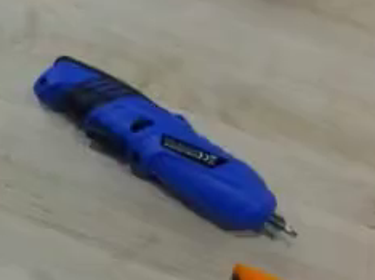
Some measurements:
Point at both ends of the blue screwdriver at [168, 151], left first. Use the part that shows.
[46, 66] and [292, 239]

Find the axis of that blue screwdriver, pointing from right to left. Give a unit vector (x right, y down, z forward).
[-0.80, -0.57, 0.18]

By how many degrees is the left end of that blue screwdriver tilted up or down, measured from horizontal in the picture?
35° up

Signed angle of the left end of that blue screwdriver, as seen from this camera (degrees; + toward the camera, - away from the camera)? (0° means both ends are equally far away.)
-12

